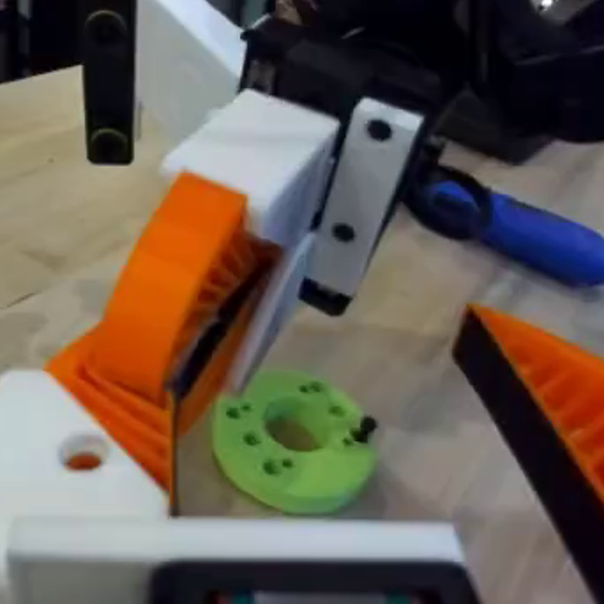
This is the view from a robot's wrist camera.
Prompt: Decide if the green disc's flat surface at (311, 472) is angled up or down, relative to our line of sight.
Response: up

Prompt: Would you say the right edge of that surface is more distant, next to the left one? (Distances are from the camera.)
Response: yes

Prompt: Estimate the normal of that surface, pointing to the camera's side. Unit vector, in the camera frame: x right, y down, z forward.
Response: [0.26, -0.76, -0.59]

